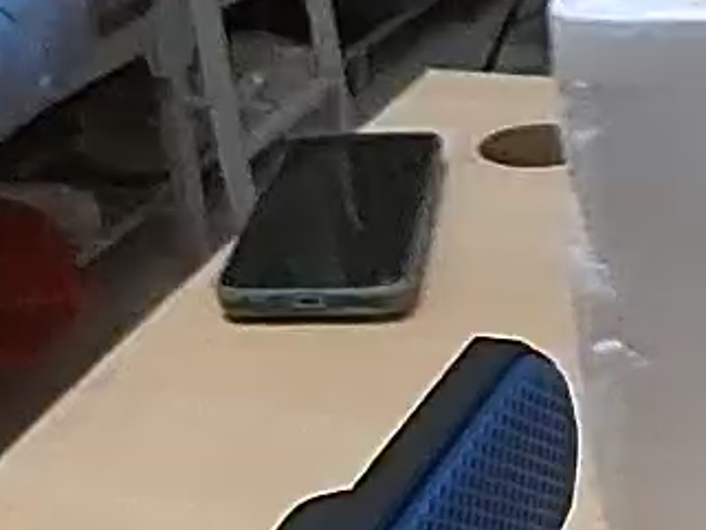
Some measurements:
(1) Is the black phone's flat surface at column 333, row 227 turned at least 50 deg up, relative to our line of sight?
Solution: Yes
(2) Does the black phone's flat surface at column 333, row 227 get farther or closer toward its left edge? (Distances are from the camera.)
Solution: Farther
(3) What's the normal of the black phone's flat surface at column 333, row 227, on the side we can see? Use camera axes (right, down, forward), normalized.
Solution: (-0.12, -0.90, -0.42)
